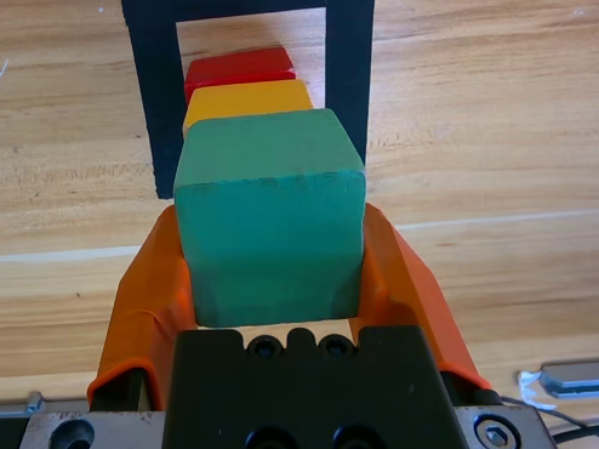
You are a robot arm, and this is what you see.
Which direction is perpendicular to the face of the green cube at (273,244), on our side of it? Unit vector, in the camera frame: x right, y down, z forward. [0.11, 0.54, -0.83]
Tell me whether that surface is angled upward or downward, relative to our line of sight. Down.
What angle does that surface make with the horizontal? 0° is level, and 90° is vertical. 1°.
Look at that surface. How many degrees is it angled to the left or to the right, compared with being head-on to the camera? Right by 4°.
